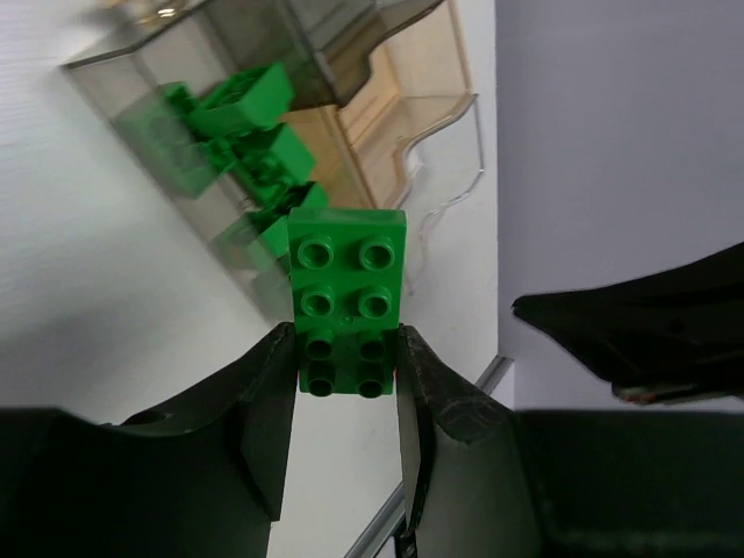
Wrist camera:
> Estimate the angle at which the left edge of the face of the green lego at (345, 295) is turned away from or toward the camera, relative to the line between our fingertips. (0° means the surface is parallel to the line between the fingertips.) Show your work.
Normal (right, down, forward): [0.02, 0.51, -0.86]
Line between the fingertips: [1.00, 0.00, 0.01]
Result: Toward by 1 deg
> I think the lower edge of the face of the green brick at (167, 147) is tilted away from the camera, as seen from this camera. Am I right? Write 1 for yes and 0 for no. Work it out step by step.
Normal (right, down, forward): [-0.55, 0.73, -0.40]
Result: 1
